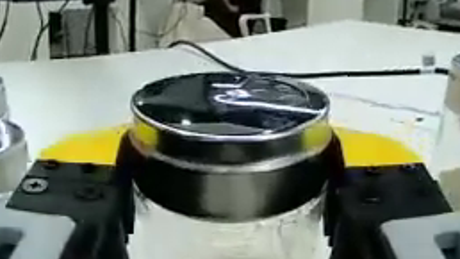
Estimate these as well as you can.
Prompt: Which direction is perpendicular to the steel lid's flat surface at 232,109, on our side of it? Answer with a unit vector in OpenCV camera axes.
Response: (-0.02, -0.88, -0.47)

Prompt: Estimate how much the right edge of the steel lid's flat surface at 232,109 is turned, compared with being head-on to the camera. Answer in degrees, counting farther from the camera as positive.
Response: -2

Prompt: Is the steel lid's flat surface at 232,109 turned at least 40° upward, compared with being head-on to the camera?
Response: yes

